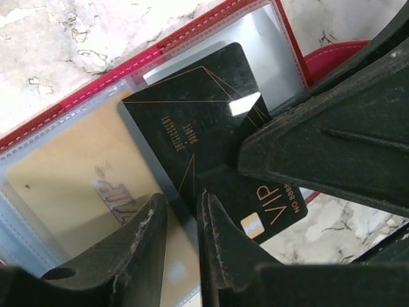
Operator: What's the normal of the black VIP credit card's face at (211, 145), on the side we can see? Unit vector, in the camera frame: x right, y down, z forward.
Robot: x=0.33, y=0.19, z=-0.93
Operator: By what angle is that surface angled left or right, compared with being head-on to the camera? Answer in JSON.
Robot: {"direction": "right", "degrees": 21}
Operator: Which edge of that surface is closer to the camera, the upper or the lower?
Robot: upper
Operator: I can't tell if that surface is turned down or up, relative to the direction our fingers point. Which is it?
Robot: up
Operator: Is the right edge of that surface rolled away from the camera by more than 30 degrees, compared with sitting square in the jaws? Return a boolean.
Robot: false
